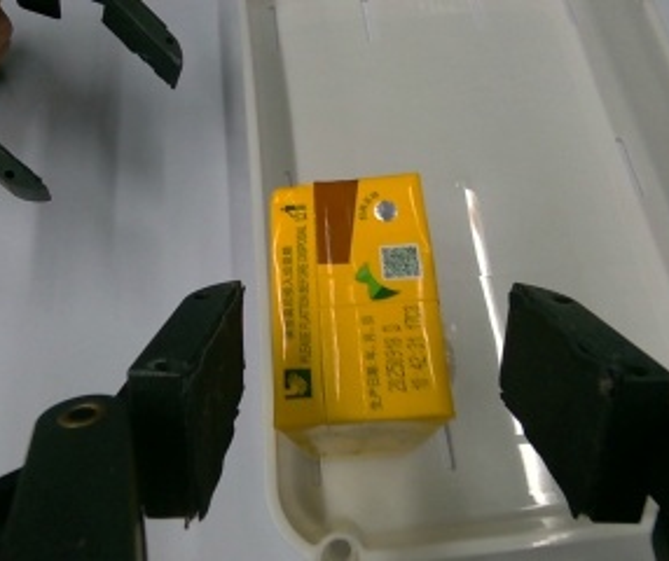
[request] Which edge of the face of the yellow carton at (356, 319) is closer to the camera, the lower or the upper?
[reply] Lower.
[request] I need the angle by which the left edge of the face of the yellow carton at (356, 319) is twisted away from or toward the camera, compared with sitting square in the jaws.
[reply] 3 degrees away.
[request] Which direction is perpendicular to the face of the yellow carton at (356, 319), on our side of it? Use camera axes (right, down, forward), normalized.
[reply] x=-0.03, y=-0.39, z=-0.92
